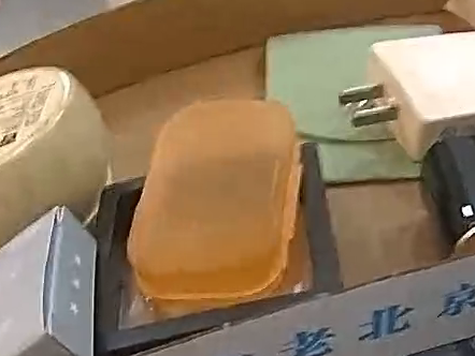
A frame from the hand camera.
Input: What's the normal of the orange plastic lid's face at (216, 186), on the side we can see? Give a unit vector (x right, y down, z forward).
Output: [-0.12, -0.60, -0.79]
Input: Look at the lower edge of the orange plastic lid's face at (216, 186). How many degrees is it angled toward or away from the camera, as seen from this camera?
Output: 36° toward
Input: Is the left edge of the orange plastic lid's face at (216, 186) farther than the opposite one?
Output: yes
